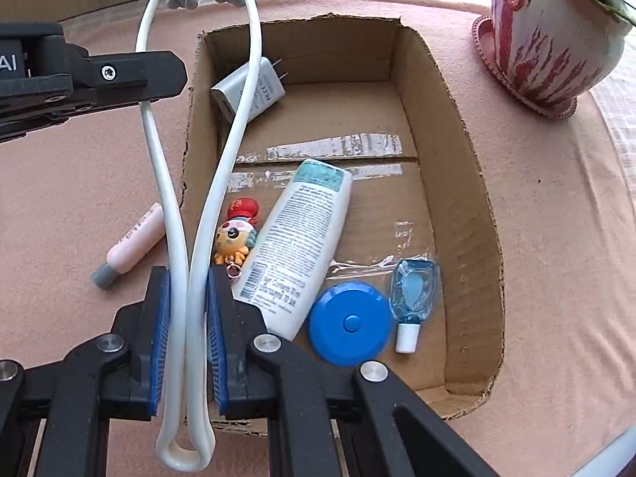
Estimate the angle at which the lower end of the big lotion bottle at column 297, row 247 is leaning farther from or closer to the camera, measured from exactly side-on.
26 deg closer.

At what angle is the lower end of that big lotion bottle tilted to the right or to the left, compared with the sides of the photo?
23 deg left.

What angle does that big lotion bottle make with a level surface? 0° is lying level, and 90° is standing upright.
7 deg.

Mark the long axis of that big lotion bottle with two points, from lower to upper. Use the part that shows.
column 259, row 327 and column 329, row 164

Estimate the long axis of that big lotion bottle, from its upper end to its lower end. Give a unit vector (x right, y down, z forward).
[-0.33, 0.83, -0.45]

